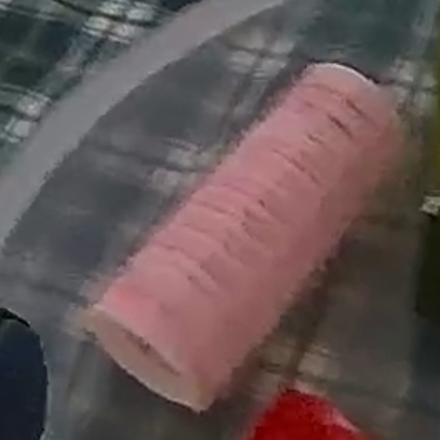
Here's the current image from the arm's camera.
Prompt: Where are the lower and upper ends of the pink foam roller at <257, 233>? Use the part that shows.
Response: <139, 382> and <376, 84>

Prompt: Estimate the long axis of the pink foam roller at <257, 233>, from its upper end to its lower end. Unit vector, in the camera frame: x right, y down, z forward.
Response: (-0.58, 0.69, -0.43)

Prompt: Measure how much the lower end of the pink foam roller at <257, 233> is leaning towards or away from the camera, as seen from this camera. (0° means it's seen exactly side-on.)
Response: 27 degrees towards

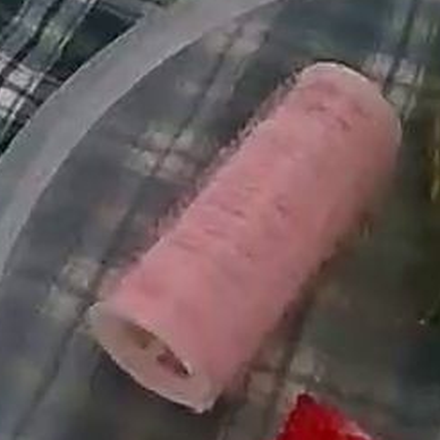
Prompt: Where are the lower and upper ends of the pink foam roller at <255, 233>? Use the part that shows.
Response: <137, 381> and <370, 81>

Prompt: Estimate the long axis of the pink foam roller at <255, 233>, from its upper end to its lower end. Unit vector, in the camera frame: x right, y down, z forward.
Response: (-0.54, 0.68, -0.50)

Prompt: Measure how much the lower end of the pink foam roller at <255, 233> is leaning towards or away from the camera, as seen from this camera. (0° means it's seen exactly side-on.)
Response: 32 degrees towards

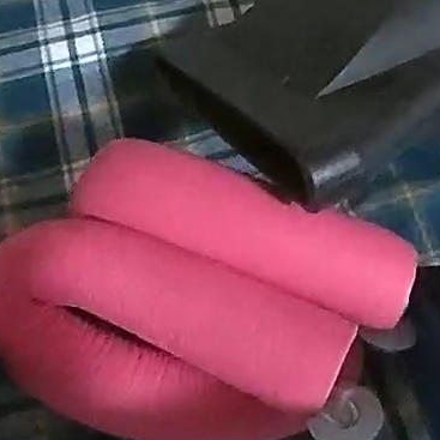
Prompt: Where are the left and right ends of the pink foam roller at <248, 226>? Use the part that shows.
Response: <86, 157> and <412, 291>

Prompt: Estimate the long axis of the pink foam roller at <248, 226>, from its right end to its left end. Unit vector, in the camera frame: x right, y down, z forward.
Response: (-0.90, -0.38, 0.20)

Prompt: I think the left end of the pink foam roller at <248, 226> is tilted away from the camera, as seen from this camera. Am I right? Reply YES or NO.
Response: YES

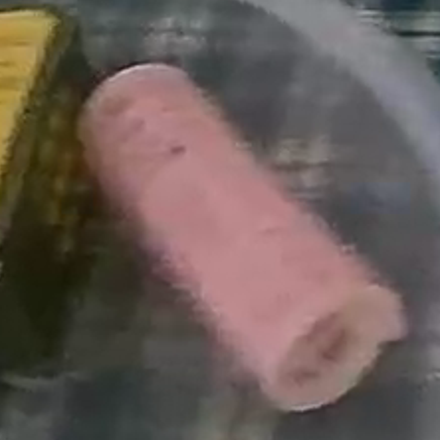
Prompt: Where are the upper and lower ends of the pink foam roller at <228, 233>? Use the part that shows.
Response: <106, 78> and <358, 380>

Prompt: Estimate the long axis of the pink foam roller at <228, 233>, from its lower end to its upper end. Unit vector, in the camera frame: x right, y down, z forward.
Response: (-0.52, -0.60, 0.61)

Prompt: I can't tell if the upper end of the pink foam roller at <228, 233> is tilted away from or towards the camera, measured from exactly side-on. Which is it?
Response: away

